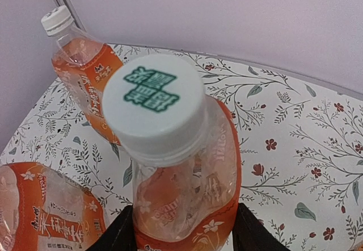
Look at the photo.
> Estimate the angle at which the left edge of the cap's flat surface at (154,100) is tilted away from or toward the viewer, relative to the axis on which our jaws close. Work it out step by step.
Normal (right, down, forward): x=-0.10, y=-0.48, z=-0.87
Line between the fingertips: x=1.00, y=-0.02, z=-0.01
Result: away by 4 degrees
